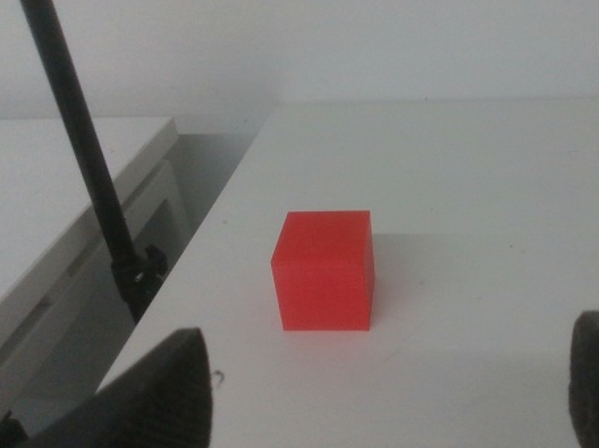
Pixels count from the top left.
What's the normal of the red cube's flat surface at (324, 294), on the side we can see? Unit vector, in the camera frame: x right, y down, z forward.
(-0.18, 0.54, -0.82)
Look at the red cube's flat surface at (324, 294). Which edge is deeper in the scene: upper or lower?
lower
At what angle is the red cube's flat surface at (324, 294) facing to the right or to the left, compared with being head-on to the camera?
left by 11°
